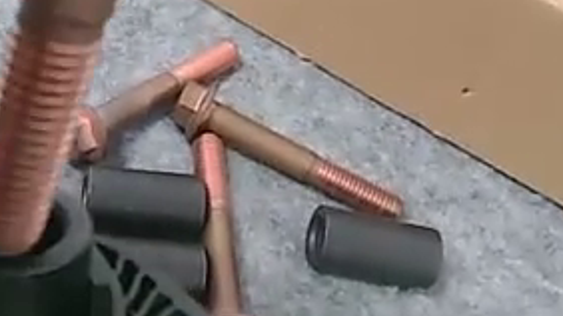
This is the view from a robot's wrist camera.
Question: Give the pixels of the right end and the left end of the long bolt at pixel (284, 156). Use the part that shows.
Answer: (400, 216) and (176, 100)

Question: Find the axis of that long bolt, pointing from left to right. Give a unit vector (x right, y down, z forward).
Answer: x=0.87, y=0.46, z=0.16

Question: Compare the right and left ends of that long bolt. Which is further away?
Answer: right

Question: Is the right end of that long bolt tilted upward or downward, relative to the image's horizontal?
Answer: down

